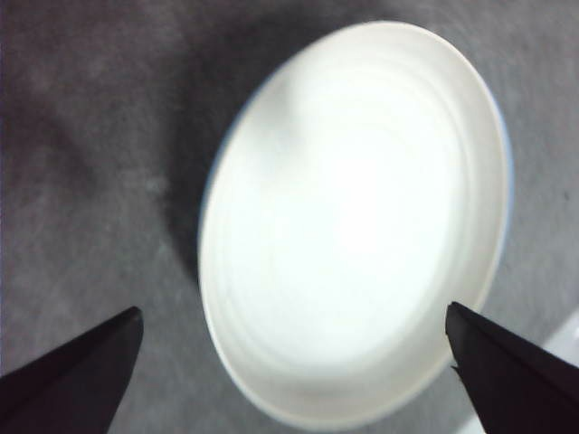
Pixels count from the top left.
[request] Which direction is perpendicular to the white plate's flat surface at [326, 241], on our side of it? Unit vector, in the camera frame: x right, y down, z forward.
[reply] (0.48, 0.21, -0.85)
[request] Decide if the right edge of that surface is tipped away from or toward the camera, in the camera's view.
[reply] away from the camera
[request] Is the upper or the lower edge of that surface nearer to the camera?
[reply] the upper edge
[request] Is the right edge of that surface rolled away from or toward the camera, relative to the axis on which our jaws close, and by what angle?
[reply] away from the camera by 30 deg
